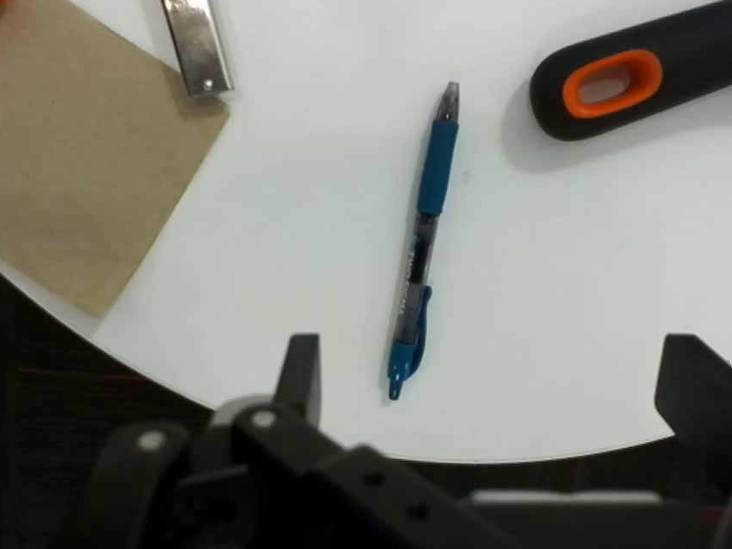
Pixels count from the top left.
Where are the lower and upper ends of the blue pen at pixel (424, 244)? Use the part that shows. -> (398, 400) and (450, 81)
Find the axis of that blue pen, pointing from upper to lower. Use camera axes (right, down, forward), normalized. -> x=-0.13, y=0.95, z=0.28
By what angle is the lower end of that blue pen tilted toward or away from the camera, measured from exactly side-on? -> 14 deg away
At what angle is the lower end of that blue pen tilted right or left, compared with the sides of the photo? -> 9 deg left
